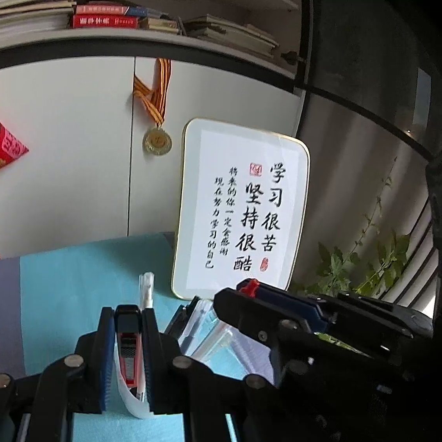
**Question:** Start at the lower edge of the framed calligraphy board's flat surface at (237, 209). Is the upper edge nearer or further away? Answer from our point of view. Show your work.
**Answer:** Normal (right, down, forward): x=0.33, y=0.18, z=-0.92
Result: nearer

